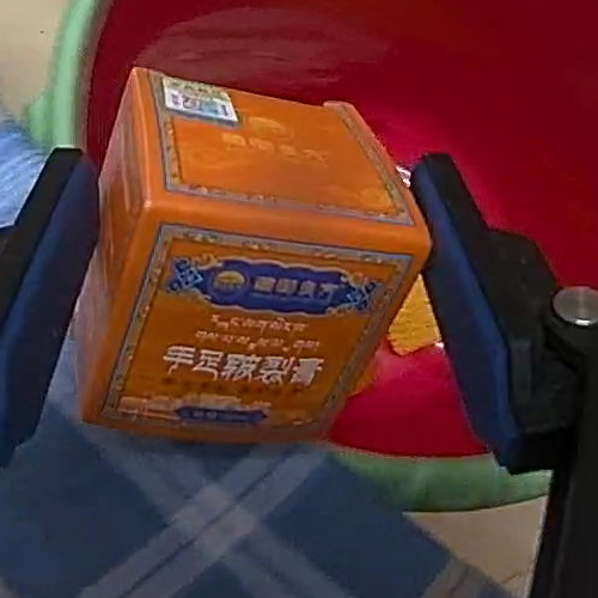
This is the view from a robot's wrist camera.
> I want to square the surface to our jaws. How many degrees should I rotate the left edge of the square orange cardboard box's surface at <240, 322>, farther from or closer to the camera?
turn it farther from the camera by 6°
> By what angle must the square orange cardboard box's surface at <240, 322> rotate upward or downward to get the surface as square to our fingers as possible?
turn it up by 3°
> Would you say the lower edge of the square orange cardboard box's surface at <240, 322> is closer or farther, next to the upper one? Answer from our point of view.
farther
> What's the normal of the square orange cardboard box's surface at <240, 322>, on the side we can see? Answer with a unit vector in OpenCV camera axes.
(0.15, 0.68, -0.71)
